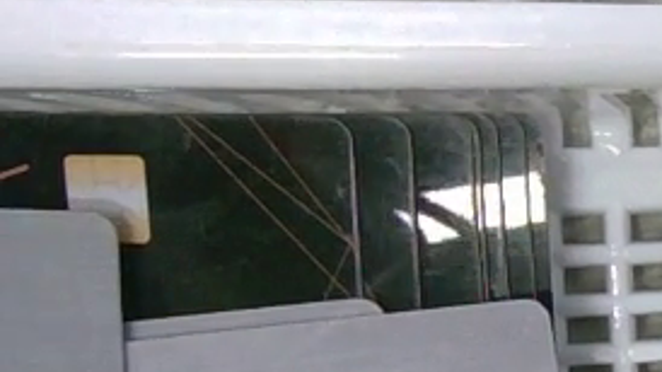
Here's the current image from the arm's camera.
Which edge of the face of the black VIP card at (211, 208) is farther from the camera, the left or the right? The left edge.
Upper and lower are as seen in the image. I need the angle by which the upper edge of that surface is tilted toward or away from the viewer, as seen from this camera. Toward the viewer by 5°.
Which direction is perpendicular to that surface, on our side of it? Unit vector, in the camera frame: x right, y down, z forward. x=-0.33, y=0.05, z=-0.94
